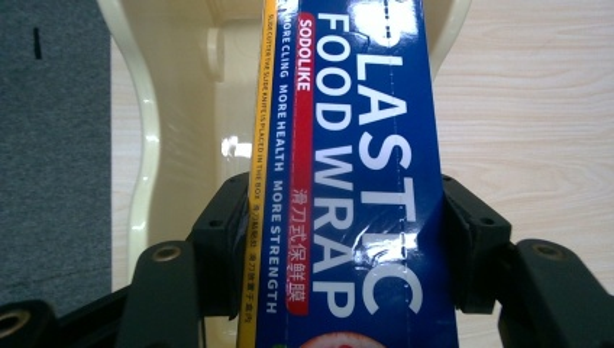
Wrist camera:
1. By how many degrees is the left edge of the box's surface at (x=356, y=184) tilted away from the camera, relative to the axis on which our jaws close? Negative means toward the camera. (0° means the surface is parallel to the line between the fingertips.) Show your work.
Normal (right, down, forward): x=0.04, y=-0.32, z=-0.95
Line between the fingertips: x=1.00, y=0.00, z=0.00
Result: -2
